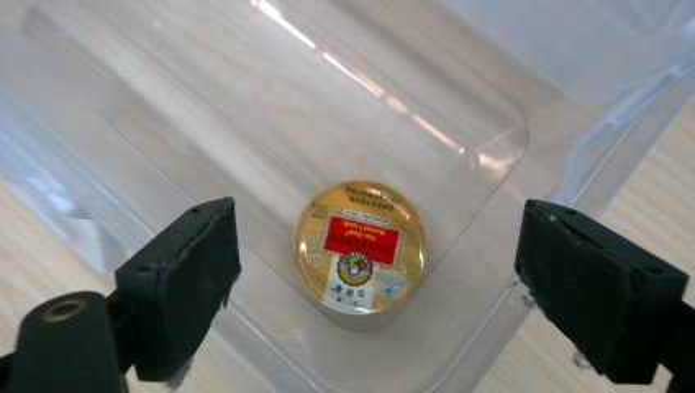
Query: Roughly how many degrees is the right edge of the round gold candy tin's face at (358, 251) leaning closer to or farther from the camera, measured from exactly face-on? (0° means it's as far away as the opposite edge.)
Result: 1° farther from the camera
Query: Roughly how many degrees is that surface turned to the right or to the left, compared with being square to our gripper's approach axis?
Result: 1° to the left
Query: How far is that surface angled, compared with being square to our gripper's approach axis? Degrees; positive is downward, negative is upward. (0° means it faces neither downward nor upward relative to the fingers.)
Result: -28
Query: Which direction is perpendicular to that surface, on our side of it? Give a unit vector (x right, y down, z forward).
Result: (0.00, -0.18, -0.98)
